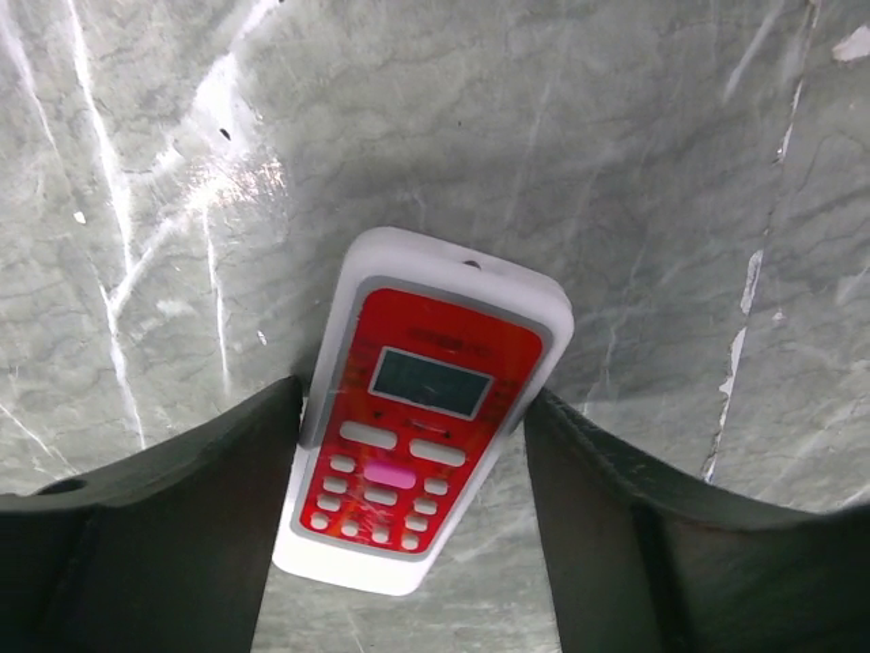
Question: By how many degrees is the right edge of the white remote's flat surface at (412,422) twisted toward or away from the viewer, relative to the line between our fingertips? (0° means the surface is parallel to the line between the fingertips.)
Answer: Toward the viewer by 1 deg

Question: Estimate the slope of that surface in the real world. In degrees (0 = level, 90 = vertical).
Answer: 0 deg

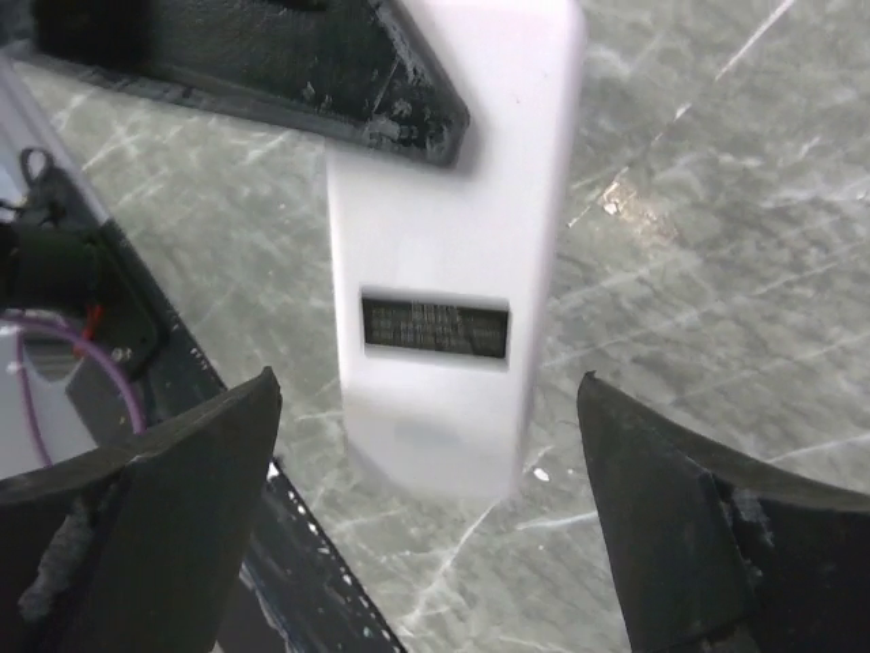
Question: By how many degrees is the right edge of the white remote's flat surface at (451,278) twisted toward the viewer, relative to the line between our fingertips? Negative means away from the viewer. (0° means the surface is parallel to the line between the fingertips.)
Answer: 12

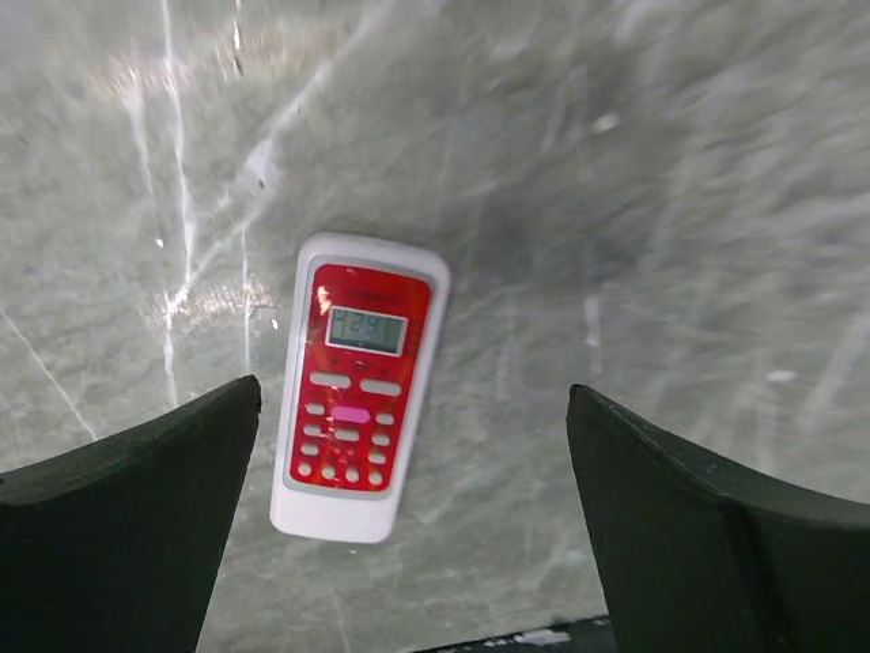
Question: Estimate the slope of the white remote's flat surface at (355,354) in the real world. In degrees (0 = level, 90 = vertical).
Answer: 1 deg

